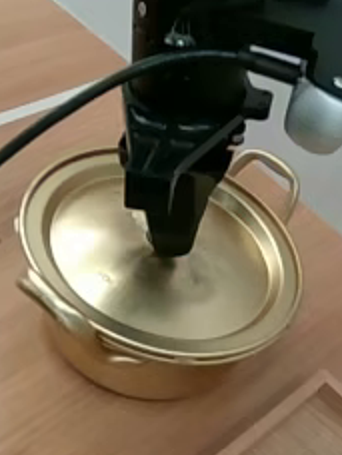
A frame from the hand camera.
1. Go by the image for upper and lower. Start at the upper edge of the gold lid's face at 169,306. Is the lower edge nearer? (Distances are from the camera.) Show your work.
Normal (right, down, forward): x=0.28, y=-0.72, z=-0.64
Result: Yes.
